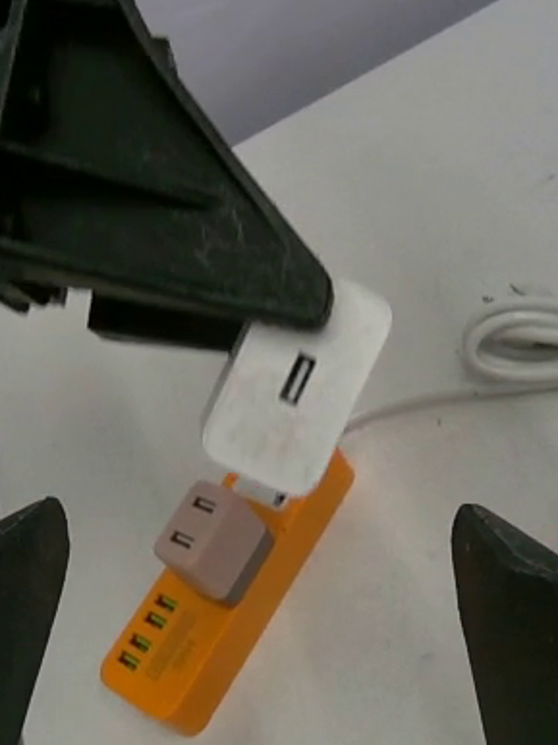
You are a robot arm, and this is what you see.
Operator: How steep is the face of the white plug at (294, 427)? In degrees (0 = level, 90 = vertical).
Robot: 46°
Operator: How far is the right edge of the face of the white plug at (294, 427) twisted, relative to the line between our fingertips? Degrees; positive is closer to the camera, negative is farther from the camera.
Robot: -7
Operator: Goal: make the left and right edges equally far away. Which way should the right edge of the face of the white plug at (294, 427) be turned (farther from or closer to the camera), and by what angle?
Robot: Turn it closer to the camera by 7°
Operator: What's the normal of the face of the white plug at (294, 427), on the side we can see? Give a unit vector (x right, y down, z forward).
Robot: [0.10, -0.04, -0.99]
